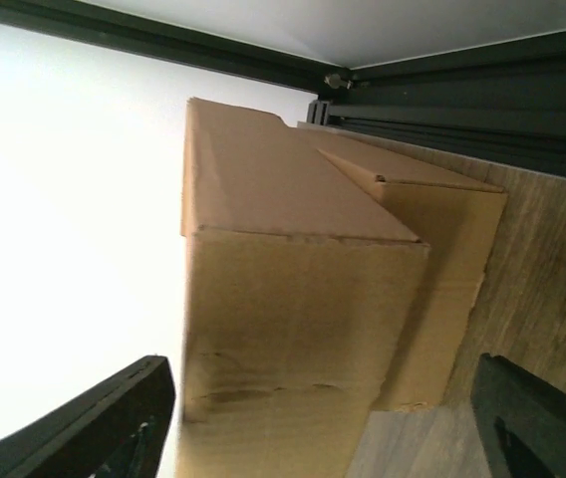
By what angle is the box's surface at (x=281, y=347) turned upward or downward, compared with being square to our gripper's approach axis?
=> Downward by 2°
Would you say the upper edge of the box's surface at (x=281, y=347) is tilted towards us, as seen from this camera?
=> Yes
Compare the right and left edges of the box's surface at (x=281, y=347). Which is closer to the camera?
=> The left edge
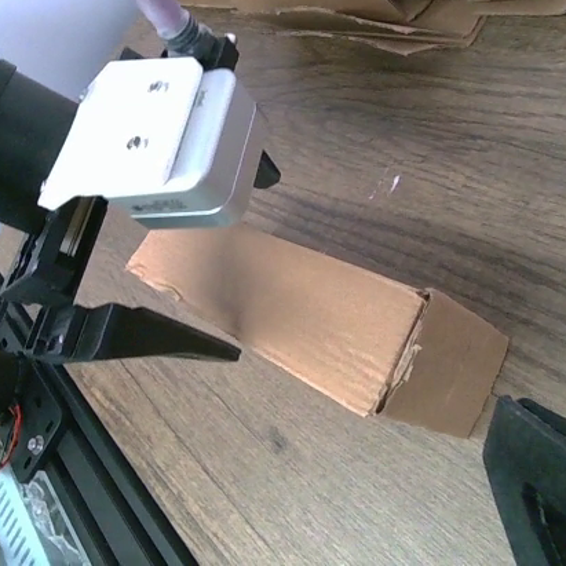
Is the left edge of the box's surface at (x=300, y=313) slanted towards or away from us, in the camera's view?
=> Away from us
